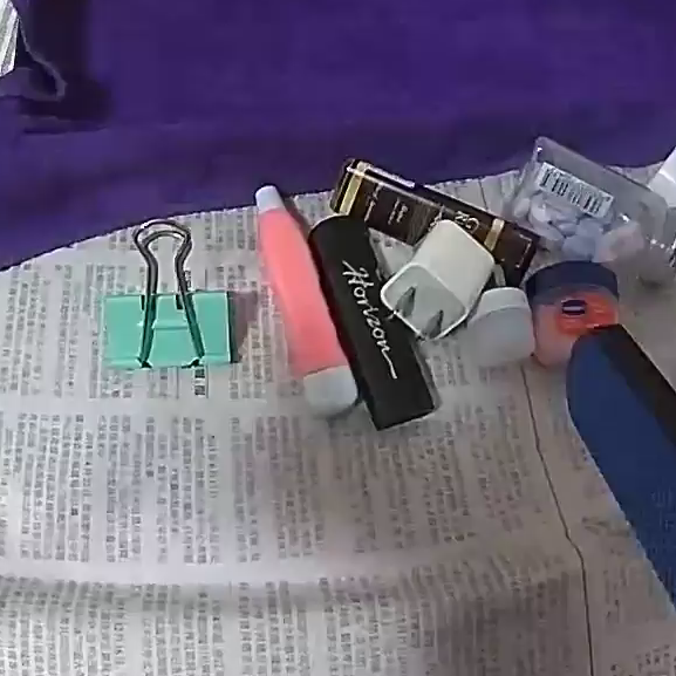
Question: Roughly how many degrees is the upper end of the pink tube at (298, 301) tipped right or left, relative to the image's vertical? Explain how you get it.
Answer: Ends: upper (263, 187); lower (334, 415)
Result: Left by 17 degrees.

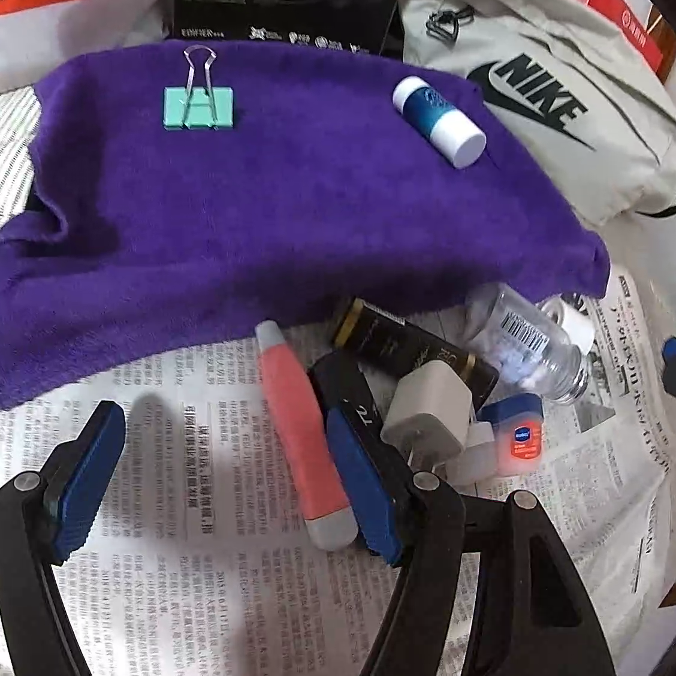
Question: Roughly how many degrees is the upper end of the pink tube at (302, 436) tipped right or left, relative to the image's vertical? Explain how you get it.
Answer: Ends: upper (262, 323); lower (339, 549)
Result: Left by 19 degrees.

